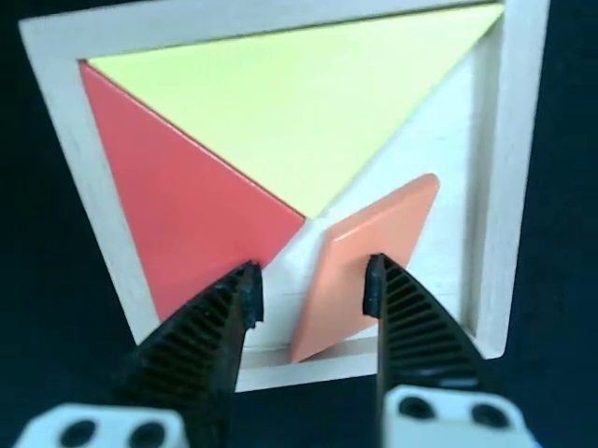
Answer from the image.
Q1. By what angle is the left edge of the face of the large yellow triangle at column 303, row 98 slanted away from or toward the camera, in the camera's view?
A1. 2° toward

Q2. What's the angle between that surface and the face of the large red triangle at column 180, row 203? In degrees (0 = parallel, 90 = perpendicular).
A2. 2°

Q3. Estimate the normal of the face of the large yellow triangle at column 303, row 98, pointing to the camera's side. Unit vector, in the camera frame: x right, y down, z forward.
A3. (0.03, 0.41, -0.91)

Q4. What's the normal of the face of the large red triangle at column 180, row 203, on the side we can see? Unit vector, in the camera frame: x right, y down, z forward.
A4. (0.02, 0.44, -0.90)

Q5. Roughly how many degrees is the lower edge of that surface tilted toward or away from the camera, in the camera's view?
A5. 24° away

